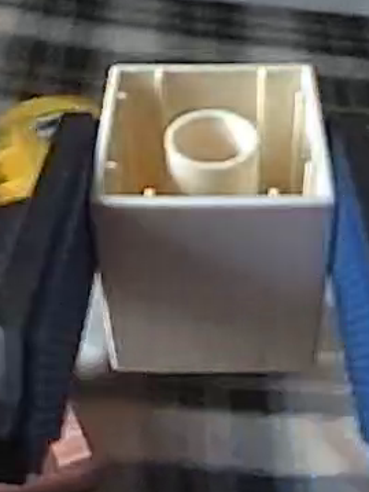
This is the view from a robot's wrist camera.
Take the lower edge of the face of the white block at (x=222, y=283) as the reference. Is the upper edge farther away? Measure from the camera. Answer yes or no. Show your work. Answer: Normal (right, down, forward): [-0.04, 0.73, -0.68]
Result: no
